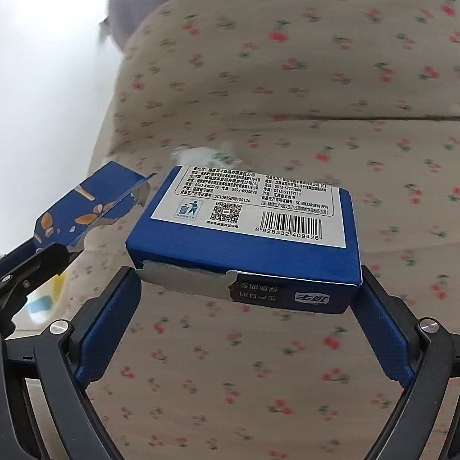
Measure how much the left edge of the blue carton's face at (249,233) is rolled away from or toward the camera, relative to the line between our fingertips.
toward by 2 degrees

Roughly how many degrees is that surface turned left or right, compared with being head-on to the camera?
right by 3 degrees

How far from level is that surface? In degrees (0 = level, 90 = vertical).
30 degrees

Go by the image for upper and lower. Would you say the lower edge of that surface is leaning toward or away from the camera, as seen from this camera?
toward

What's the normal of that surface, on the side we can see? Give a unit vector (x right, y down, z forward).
(0.00, -0.66, -0.75)

